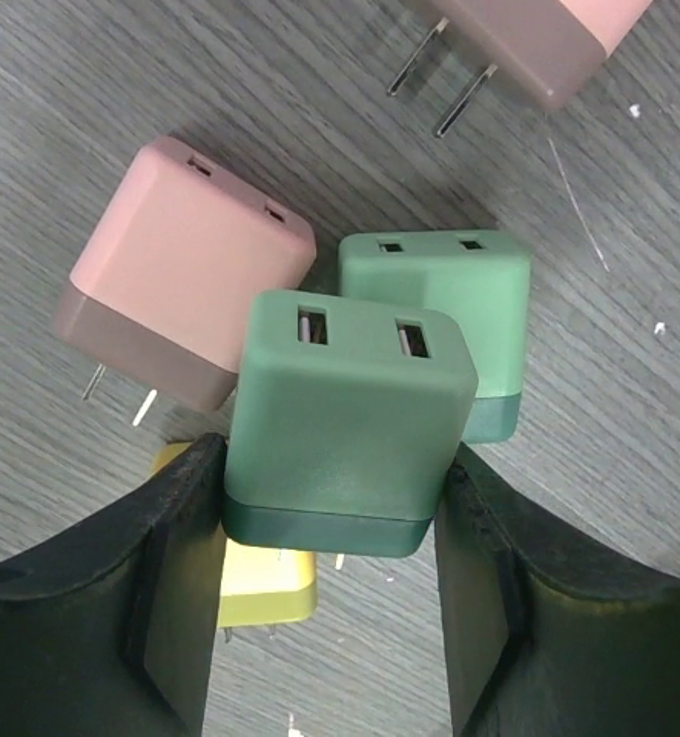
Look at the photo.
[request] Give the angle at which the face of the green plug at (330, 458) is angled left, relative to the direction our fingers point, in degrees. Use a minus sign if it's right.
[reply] -2
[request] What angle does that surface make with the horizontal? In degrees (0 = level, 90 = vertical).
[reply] 8°
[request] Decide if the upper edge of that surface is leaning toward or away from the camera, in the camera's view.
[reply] toward
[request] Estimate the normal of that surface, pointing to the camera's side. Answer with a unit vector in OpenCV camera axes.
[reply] x=0.03, y=0.57, z=-0.82
